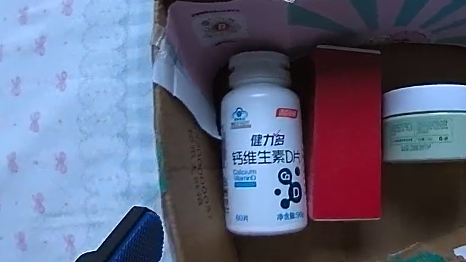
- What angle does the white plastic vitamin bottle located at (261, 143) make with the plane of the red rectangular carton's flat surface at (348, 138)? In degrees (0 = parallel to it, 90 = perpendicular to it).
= 3 degrees
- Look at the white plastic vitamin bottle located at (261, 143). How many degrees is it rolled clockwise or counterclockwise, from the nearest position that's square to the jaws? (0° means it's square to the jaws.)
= counterclockwise by 6 degrees
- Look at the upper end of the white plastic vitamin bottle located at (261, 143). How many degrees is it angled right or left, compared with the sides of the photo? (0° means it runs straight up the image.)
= left by 3 degrees
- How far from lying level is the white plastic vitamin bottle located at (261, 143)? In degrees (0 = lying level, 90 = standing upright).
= 4 degrees
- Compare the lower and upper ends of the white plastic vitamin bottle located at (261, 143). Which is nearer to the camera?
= lower
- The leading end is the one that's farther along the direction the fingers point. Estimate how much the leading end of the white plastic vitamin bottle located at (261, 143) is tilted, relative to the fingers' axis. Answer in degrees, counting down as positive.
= -61
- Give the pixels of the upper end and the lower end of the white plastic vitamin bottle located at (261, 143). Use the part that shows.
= (258, 50) and (268, 236)
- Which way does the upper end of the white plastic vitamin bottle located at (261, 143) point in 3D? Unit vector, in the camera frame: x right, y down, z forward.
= (-0.03, -0.98, 0.18)
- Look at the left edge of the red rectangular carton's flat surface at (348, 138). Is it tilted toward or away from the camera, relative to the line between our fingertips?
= toward
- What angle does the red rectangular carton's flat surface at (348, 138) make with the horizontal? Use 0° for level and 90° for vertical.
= 3 degrees
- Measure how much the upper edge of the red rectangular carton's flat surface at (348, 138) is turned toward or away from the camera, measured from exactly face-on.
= away by 6 degrees
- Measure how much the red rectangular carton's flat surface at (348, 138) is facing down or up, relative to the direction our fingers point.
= up by 26 degrees
